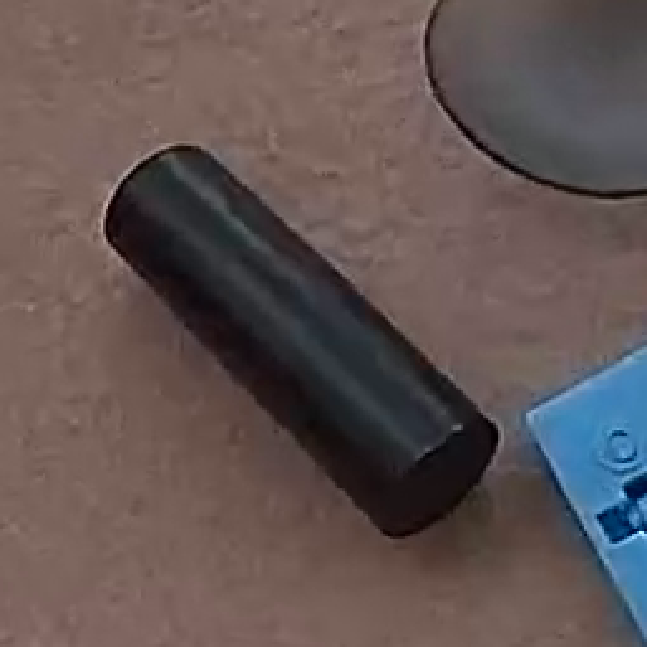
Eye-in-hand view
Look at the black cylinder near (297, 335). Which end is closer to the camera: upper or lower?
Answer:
the lower end
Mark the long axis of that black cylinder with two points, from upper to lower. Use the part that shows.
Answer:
(132, 171) and (460, 501)
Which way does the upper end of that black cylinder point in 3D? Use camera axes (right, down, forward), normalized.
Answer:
[-0.63, -0.63, 0.45]
